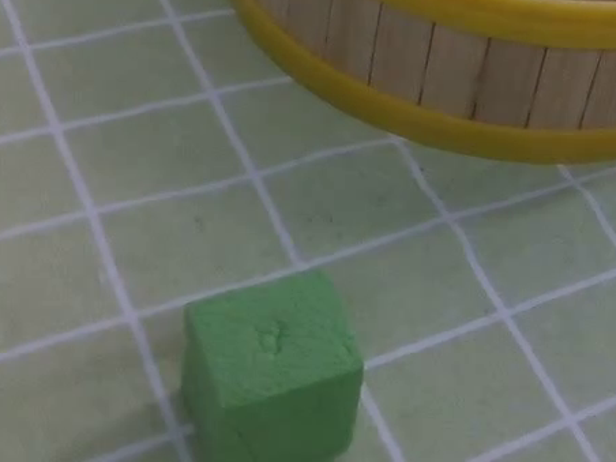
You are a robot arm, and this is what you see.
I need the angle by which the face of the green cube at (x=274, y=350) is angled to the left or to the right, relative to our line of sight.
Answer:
Right by 4°
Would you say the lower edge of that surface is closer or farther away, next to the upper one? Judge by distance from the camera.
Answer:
Closer
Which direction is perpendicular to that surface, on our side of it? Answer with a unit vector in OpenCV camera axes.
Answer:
x=0.07, y=-0.66, z=-0.75
